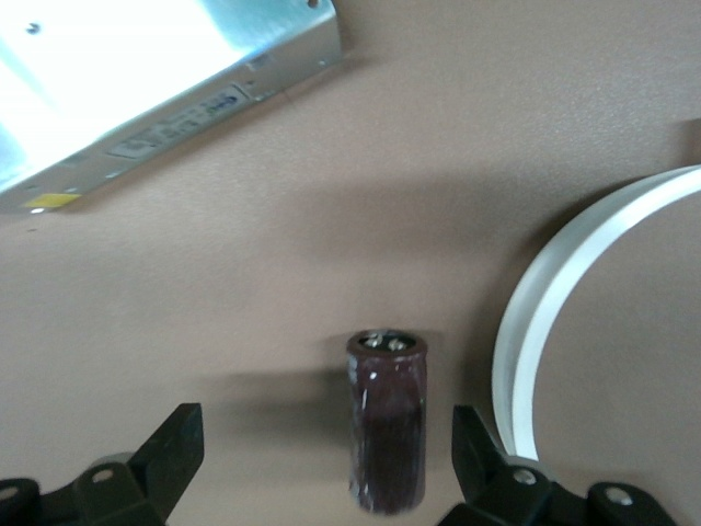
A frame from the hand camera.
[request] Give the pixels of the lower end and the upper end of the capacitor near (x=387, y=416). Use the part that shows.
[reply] (x=389, y=514) and (x=385, y=330)
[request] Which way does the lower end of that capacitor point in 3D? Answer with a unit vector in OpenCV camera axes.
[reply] (0.03, 1.00, 0.07)
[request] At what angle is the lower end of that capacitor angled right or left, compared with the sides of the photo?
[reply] 1° right
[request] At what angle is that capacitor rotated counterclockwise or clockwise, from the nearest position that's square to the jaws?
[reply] 0°
